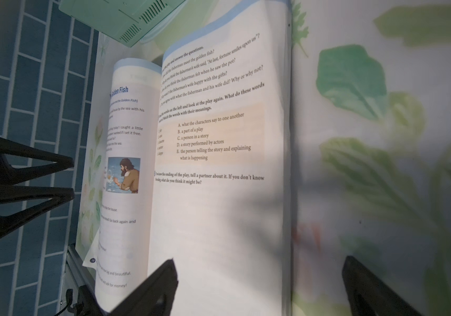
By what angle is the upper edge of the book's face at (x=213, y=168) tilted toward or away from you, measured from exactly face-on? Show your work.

Normal (right, down, forward): [-0.60, -0.10, -0.79]
Result: Away by 4 degrees

